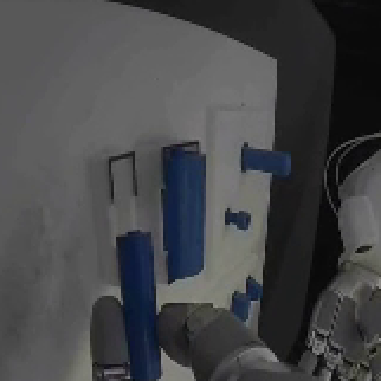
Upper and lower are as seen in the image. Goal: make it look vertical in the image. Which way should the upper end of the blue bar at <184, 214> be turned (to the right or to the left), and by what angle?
0 deg
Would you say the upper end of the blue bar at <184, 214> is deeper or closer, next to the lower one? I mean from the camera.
Closer
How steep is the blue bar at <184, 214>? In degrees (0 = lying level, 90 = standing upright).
2 deg
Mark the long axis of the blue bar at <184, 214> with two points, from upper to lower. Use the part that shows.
<184, 147> and <183, 280>
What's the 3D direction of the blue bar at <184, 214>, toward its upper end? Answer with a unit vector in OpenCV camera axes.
(0.02, -0.98, -0.17)
